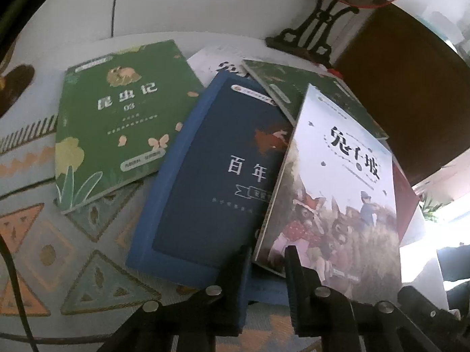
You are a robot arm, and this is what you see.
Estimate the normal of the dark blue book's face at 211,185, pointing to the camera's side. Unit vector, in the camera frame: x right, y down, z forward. x=0.26, y=-0.51, z=-0.82
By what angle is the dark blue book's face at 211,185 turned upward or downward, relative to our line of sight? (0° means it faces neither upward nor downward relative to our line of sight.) 29 degrees upward
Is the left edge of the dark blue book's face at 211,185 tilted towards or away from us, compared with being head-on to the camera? towards us
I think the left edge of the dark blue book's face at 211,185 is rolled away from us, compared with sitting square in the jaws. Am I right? nope
